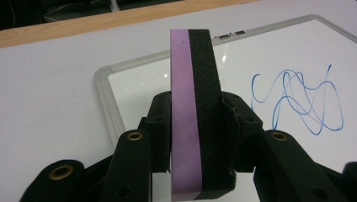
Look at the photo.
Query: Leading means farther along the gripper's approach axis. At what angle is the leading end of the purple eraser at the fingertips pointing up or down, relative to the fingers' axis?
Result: Up by 42 degrees.
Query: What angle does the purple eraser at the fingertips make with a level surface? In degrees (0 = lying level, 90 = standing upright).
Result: 8 degrees.
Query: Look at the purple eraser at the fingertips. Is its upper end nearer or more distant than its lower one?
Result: More distant.
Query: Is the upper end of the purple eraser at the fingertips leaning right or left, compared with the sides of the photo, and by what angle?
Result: Left by 1 degree.
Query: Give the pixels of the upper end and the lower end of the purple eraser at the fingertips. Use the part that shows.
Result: (182, 30) and (187, 200)
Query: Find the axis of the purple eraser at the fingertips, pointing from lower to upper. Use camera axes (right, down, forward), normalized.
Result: [-0.01, -0.87, 0.49]
